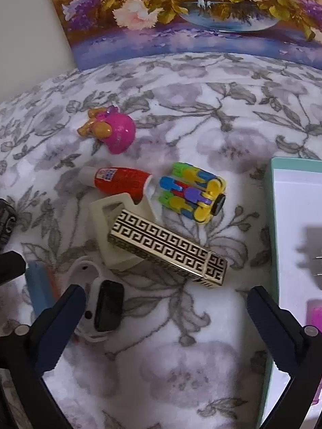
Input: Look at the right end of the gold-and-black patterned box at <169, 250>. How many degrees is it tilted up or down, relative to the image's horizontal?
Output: Down by 25°.
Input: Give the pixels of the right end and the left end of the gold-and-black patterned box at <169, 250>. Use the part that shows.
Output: <226, 276> and <113, 223>
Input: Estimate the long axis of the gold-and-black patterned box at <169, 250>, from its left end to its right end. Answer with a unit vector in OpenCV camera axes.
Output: (0.90, 0.44, 0.03)
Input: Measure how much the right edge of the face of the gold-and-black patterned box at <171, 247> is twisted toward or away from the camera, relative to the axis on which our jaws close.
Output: Away by 15°.
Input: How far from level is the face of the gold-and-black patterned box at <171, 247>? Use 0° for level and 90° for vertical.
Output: 26°.
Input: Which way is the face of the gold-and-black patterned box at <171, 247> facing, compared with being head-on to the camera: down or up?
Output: Up.
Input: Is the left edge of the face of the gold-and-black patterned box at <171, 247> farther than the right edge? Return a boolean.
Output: False
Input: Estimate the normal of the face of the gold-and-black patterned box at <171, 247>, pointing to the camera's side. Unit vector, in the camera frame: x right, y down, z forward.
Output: (0.26, -0.44, -0.86)
